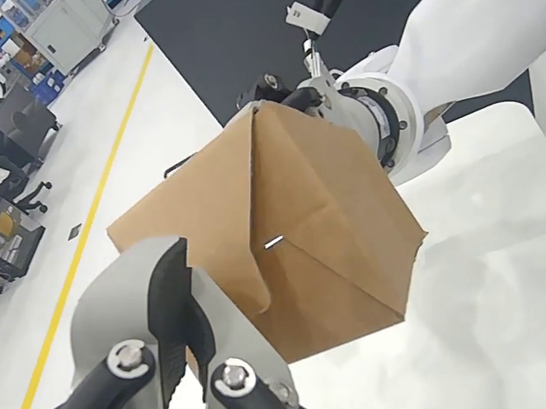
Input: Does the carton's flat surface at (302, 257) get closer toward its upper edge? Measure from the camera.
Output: yes
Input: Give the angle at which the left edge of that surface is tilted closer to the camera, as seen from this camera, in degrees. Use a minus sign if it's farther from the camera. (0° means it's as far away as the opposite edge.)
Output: -8
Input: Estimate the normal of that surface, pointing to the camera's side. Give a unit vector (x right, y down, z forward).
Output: x=-0.20, y=0.11, z=-0.97
